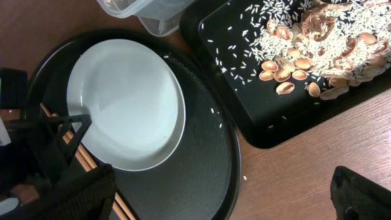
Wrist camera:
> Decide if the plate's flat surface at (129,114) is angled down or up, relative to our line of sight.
Down
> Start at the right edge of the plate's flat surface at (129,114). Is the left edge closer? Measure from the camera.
No
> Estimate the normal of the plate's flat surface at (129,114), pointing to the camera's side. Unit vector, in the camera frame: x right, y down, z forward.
x=-0.32, y=0.23, z=-0.92
